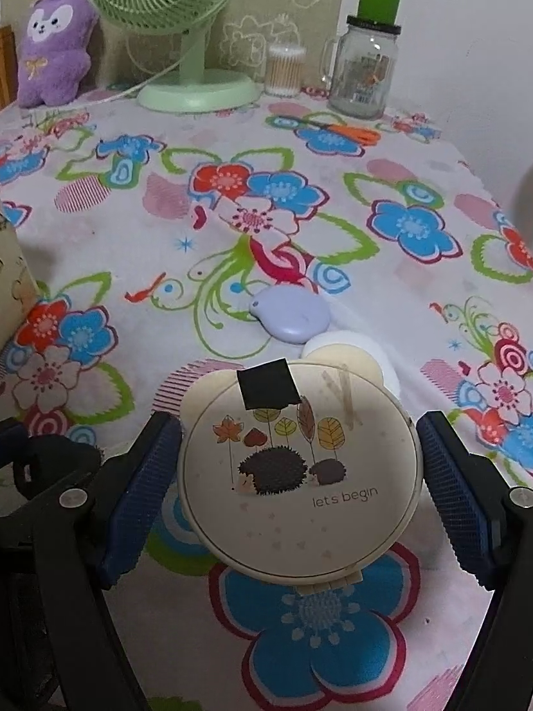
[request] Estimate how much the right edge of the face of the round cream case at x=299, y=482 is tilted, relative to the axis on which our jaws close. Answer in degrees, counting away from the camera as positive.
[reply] -5
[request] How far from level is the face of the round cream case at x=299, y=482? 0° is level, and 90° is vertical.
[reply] 12 degrees
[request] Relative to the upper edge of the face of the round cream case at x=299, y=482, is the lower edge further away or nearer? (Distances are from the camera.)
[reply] nearer
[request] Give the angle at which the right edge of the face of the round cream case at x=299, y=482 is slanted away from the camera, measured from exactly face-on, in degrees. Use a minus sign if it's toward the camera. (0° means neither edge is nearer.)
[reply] -5
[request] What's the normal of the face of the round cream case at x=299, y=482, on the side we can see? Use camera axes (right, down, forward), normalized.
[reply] [-0.14, -0.58, -0.80]
